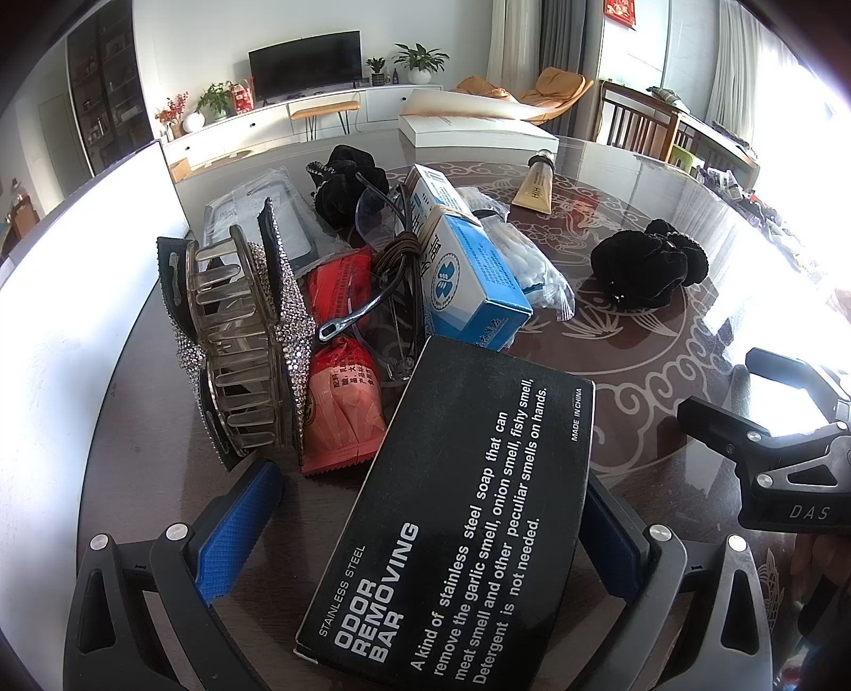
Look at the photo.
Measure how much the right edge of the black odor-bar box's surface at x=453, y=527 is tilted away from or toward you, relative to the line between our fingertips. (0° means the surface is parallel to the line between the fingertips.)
Away by 2°.

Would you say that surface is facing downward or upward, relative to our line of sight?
Up.

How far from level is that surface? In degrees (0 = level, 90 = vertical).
3°.

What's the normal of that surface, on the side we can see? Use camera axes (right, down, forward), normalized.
(0.06, -0.64, -0.76)

